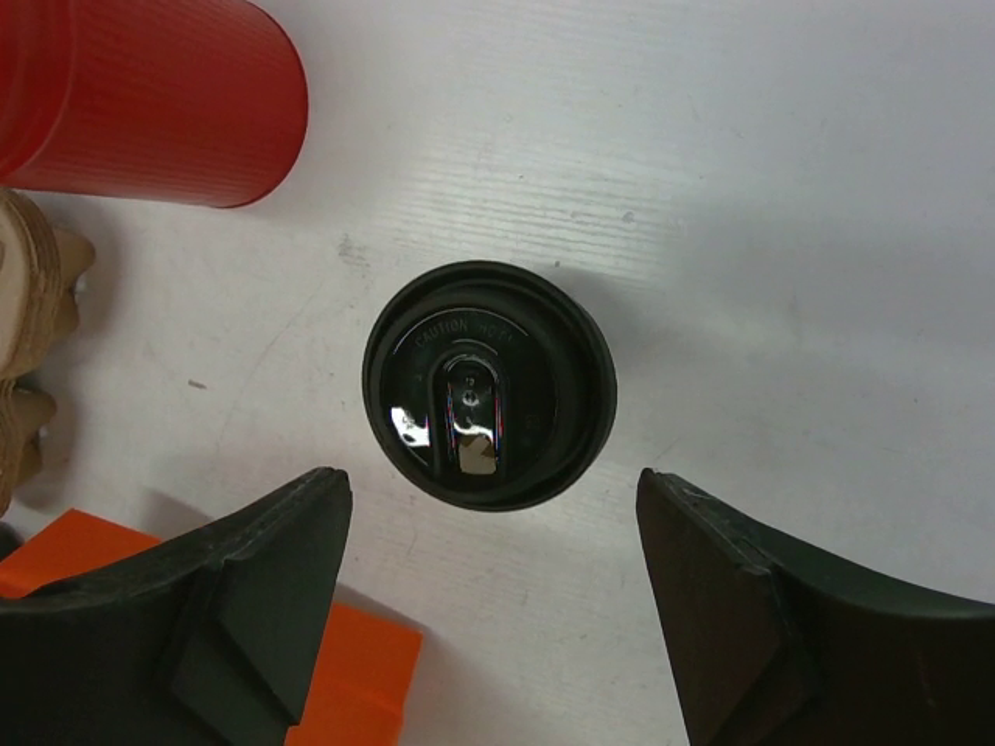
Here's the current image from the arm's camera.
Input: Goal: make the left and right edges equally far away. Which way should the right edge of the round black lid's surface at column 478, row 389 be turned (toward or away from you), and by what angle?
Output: turn it away from me by 17 deg
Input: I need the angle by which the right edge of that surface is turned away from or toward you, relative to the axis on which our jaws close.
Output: toward me by 16 deg
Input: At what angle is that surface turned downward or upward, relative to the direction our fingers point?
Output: upward by 40 deg
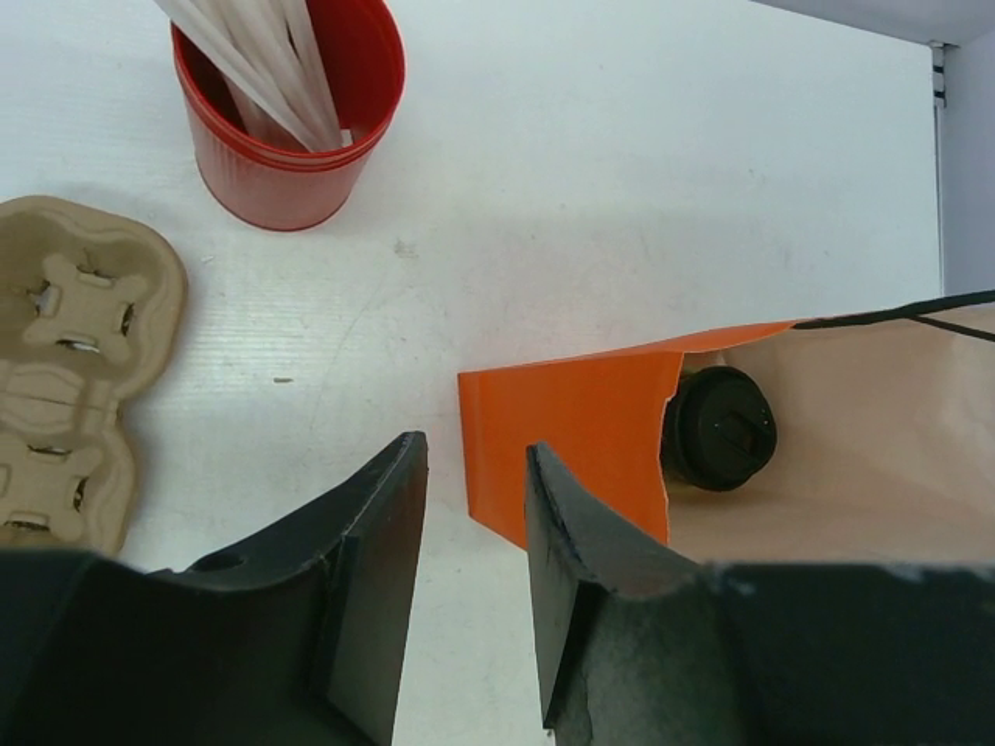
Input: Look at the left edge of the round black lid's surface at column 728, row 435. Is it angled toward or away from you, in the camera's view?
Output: toward me
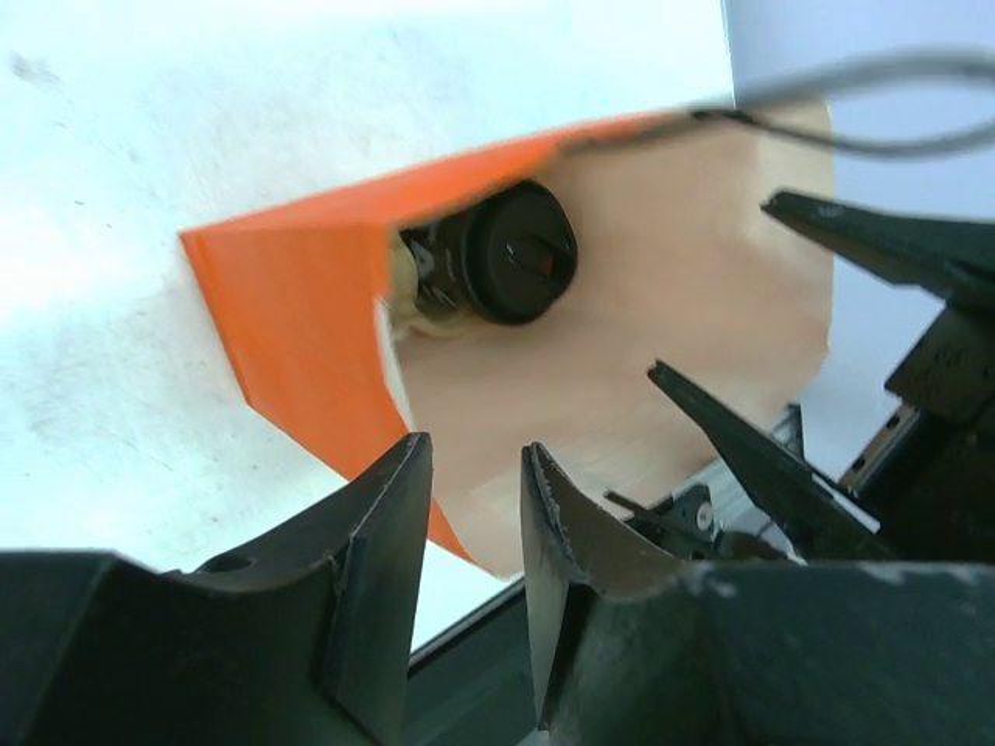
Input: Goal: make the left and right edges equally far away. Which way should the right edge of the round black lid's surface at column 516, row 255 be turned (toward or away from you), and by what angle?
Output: turn it toward me by 39 deg
